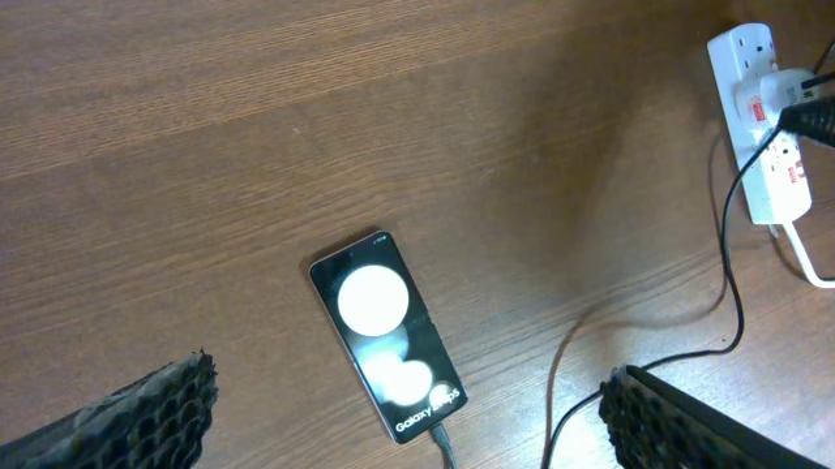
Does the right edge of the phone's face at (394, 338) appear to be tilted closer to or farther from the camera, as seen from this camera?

Farther from the camera.

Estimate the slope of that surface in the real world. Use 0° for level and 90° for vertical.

1 degree.

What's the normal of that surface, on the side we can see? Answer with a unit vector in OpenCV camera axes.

x=0.27, y=0.00, z=-0.96

